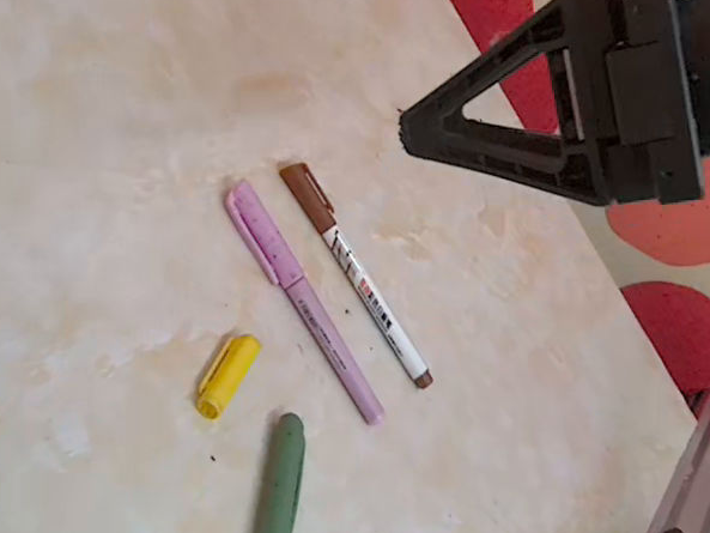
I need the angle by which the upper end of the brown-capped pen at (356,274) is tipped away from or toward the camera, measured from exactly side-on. 2 degrees toward
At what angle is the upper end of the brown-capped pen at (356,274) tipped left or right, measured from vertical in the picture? 32 degrees left
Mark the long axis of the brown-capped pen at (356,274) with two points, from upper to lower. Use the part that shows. (288,163) and (426,387)
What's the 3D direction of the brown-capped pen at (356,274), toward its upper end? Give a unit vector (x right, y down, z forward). x=-0.55, y=-0.83, z=-0.03
